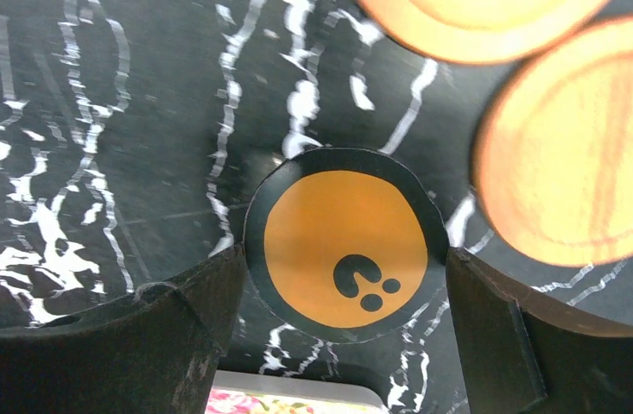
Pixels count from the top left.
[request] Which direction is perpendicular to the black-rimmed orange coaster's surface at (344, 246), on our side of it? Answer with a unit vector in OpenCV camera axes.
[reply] x=-0.12, y=0.40, z=-0.91
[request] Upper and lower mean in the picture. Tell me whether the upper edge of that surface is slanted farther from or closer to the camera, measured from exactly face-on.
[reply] closer
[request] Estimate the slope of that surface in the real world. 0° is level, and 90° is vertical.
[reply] 3 deg
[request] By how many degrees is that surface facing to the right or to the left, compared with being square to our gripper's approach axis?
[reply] 1 deg left
